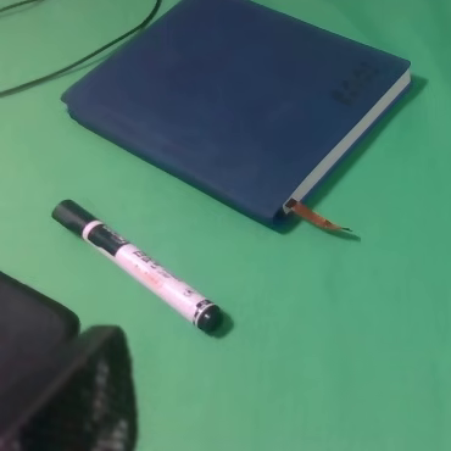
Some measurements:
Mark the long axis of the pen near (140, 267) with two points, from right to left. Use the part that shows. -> (219, 326) and (58, 205)
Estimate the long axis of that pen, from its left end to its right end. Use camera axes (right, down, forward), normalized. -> x=0.66, y=0.44, z=-0.61
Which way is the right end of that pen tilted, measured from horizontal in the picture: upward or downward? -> down
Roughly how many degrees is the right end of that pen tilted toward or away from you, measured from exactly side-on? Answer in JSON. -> {"direction": "toward", "degrees": 41}
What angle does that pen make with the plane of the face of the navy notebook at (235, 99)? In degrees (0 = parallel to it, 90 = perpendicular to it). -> 0°
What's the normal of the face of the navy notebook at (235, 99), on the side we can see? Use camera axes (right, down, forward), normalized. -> x=-0.29, y=-0.59, z=-0.75
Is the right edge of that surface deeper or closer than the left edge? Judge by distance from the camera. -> closer
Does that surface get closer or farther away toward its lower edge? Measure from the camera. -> closer
